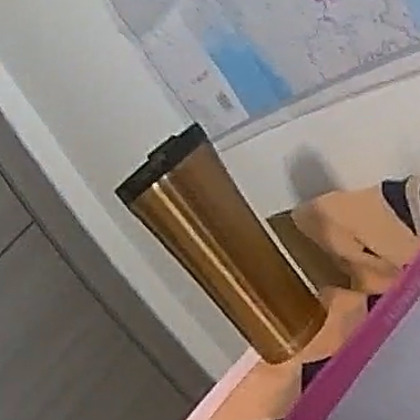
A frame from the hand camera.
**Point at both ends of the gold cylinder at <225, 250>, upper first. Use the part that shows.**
<149, 153> and <305, 345>

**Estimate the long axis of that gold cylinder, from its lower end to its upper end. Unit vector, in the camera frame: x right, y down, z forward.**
(-0.63, -0.76, -0.18)

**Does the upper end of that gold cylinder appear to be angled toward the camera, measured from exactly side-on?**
Yes

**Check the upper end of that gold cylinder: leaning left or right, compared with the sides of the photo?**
Left

